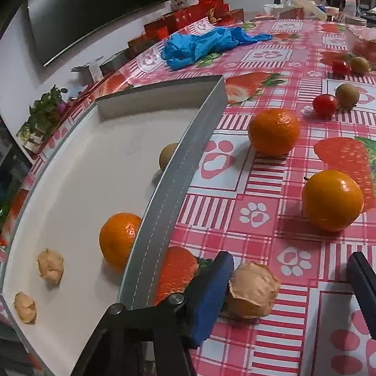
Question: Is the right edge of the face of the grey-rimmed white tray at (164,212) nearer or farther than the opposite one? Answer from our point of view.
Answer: farther

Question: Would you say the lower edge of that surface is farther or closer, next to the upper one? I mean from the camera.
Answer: farther

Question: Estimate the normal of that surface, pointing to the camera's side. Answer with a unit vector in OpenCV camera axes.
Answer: x=0.89, y=0.09, z=-0.44

